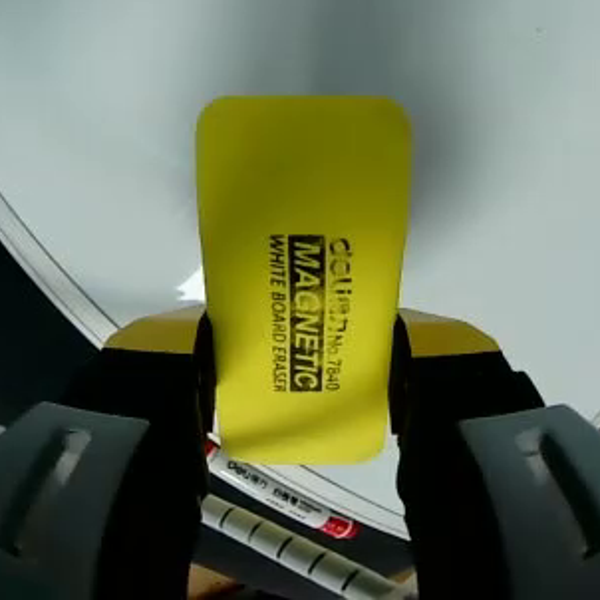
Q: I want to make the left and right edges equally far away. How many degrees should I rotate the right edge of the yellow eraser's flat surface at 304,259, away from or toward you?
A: Turn it 1° toward me
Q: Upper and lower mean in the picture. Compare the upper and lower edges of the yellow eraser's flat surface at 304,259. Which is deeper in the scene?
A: The lower edge
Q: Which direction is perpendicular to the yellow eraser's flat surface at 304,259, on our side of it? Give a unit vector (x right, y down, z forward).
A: [0.00, 0.40, -0.92]
